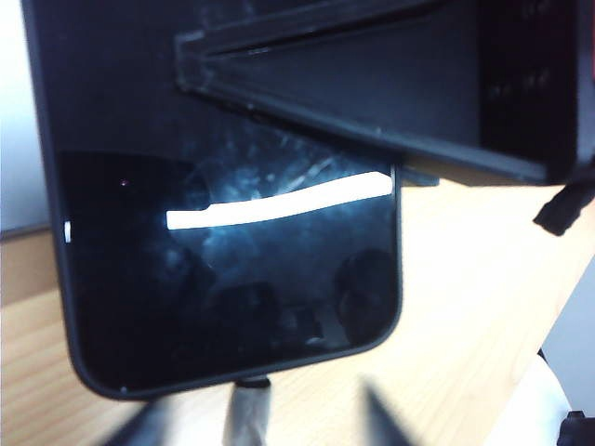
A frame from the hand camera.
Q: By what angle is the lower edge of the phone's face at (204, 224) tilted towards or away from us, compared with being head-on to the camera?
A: 6 degrees away
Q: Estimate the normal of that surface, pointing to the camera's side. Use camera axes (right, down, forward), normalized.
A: [0.31, 0.10, -0.95]
